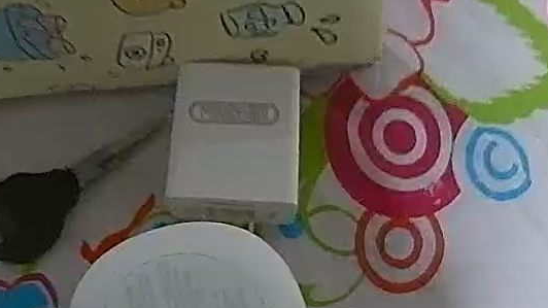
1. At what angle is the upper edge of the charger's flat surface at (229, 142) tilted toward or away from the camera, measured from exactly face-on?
Away by 21 degrees.
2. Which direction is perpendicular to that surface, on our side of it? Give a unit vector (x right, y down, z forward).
[0.04, -0.33, -0.94]
